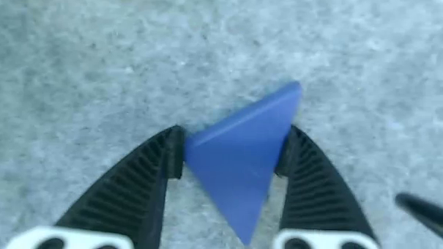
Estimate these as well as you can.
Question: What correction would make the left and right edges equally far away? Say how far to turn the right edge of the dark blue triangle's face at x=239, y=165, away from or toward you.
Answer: Turn it toward me by 4 degrees

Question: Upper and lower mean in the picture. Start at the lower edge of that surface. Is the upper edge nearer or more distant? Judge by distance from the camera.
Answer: Nearer

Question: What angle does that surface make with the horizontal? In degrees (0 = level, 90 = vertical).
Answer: 4 degrees

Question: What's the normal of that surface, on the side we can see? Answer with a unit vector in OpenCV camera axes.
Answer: [0.00, 0.49, -0.87]

